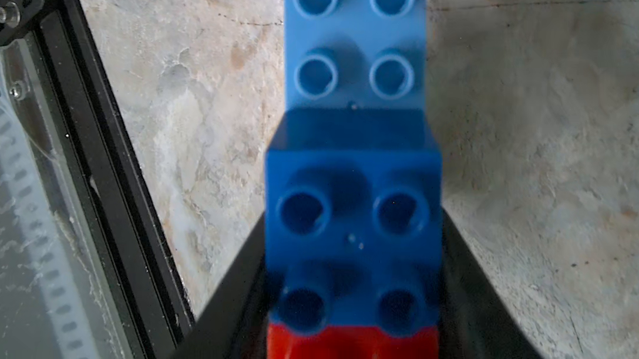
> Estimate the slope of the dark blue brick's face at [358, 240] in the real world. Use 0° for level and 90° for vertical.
19°
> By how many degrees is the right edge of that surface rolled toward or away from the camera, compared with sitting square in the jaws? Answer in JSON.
{"direction": "toward", "degrees": 3}
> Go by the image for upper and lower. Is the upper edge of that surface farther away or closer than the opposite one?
Closer
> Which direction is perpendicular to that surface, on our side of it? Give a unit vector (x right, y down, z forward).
(-0.11, 0.40, -0.91)
